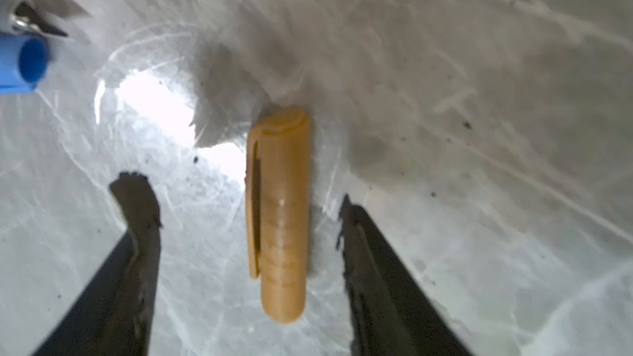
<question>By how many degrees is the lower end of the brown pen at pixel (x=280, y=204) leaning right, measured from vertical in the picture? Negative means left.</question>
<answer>1</answer>
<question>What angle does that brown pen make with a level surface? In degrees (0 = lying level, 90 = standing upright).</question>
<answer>3°</answer>
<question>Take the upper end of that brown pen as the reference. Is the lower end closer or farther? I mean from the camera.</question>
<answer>Farther</answer>
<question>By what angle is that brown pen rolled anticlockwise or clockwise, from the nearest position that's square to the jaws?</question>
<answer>2° anticlockwise</answer>
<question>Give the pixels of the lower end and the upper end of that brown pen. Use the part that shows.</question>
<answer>(x=282, y=323) and (x=279, y=107)</answer>
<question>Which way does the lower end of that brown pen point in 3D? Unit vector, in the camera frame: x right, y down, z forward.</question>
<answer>(-0.04, 0.82, 0.57)</answer>
